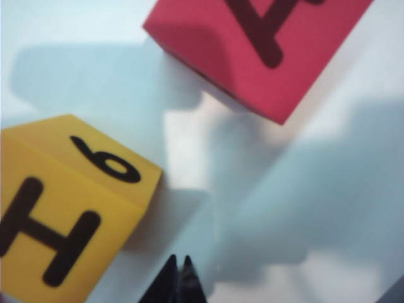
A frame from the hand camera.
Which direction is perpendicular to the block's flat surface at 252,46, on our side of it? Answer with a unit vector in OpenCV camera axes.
[0.02, 0.20, -0.98]
